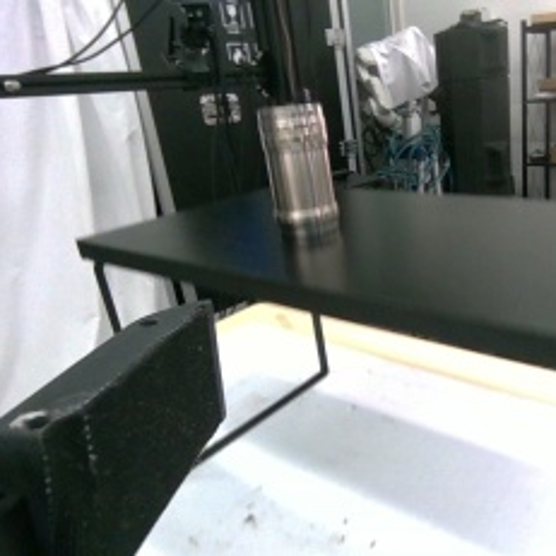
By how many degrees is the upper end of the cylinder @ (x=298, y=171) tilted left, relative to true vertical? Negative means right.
0
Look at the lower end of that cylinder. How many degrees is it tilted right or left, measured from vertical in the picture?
8 degrees right
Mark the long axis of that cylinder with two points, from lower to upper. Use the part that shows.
(x=307, y=235) and (x=289, y=104)
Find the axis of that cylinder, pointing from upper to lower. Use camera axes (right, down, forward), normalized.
x=0.15, y=0.94, z=0.29
